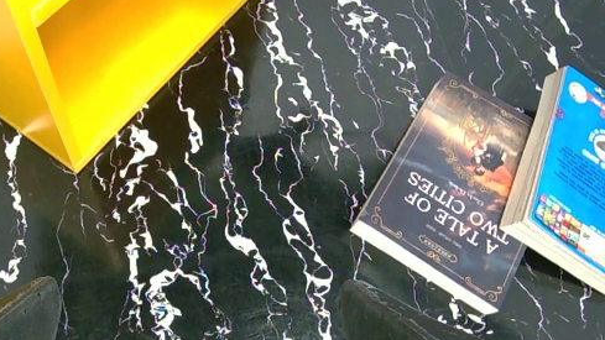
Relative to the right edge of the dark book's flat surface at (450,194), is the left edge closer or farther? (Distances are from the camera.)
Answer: Closer.
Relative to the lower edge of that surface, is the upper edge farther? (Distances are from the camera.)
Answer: Yep.
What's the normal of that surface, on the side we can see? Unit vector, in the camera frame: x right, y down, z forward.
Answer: (0.26, -0.45, -0.85)
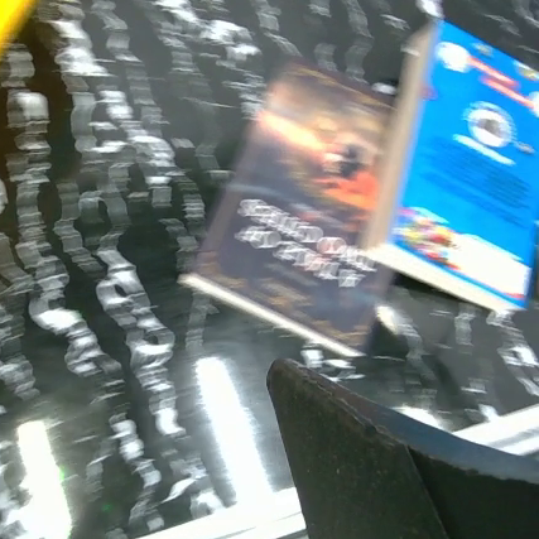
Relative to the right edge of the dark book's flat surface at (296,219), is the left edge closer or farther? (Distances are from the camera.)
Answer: Closer.
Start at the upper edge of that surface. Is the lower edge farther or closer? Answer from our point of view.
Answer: Closer.
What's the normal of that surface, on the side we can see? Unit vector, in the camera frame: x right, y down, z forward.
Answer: (0.28, -0.23, -0.93)
